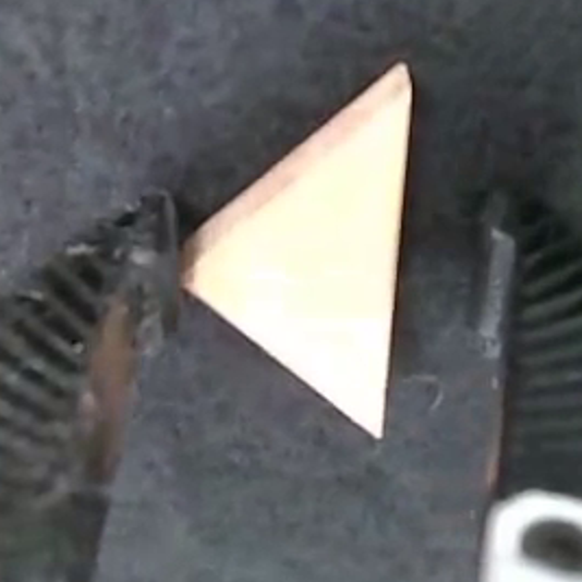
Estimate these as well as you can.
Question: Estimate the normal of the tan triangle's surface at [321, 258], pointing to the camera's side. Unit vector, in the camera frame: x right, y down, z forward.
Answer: (-0.02, 0.56, -0.83)

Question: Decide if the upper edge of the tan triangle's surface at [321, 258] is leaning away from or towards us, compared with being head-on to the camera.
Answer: towards us

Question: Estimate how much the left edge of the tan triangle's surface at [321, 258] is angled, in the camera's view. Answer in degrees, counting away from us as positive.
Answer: 0

